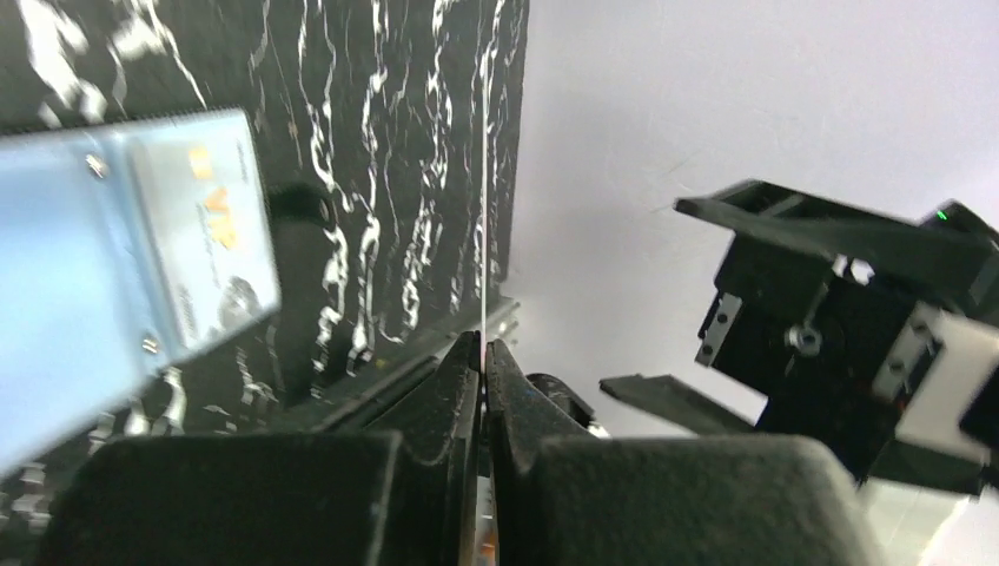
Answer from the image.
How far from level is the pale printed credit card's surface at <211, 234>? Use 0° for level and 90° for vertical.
3 degrees.
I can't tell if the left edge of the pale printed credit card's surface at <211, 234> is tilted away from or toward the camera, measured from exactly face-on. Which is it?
Toward the camera.
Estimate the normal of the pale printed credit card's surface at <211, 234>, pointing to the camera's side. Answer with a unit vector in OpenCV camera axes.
x=0.94, y=0.11, z=-0.33
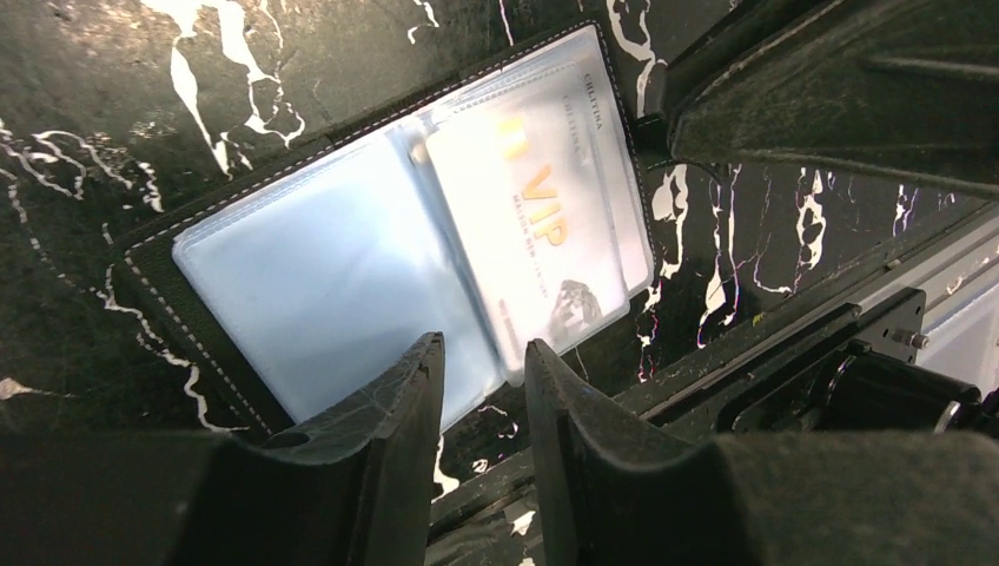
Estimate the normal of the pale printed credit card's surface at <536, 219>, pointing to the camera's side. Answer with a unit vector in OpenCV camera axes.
x=0.49, y=0.25, z=-0.84
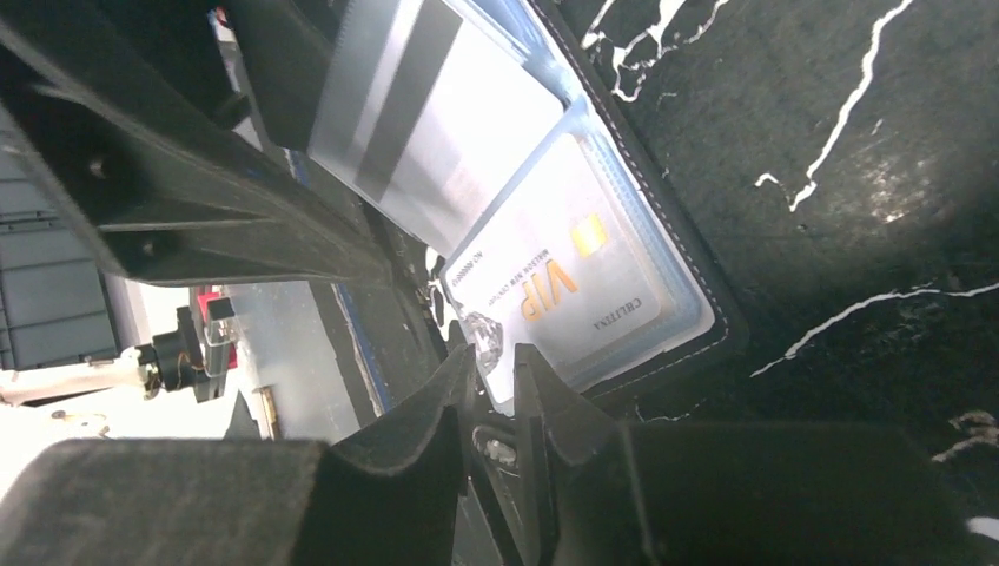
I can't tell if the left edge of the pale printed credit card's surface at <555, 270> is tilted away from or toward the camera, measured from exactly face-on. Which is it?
Away from the camera.
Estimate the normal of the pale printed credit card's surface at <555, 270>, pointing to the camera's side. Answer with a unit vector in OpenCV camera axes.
x=-0.78, y=0.17, z=-0.60
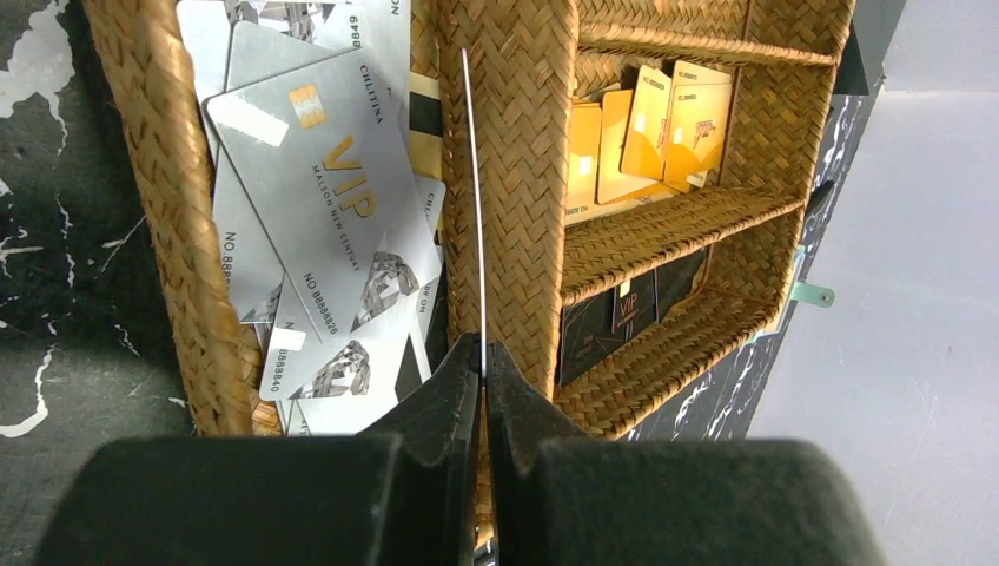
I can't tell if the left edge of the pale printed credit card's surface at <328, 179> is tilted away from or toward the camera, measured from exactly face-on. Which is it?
Toward the camera.
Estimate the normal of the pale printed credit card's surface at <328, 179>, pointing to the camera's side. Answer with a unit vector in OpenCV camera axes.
x=0.68, y=0.27, z=-0.68
